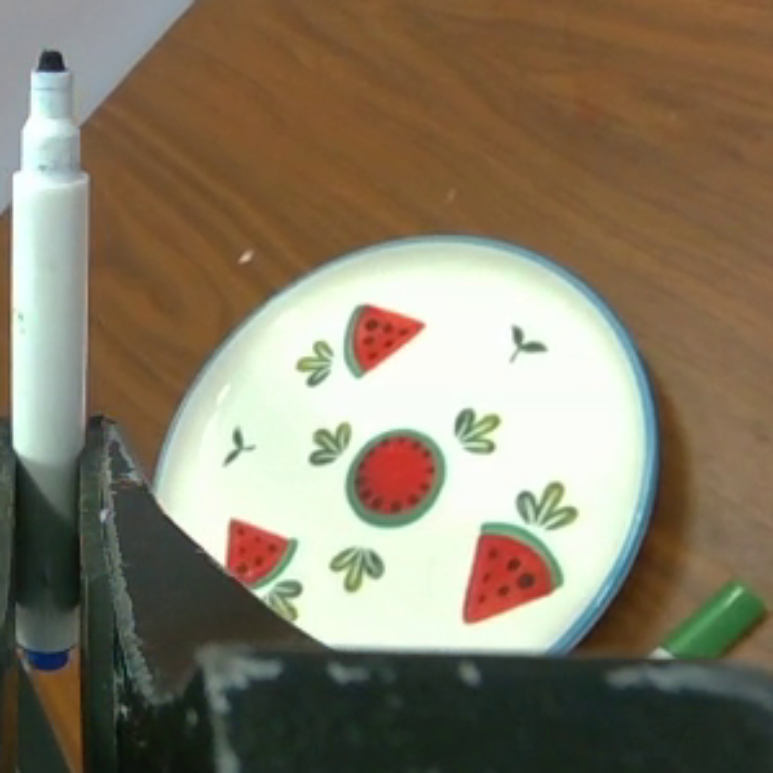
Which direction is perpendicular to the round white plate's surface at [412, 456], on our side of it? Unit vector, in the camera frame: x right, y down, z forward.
(-0.44, -0.44, -0.78)
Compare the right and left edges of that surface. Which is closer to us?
Right.
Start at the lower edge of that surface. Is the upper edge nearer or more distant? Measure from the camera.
More distant.
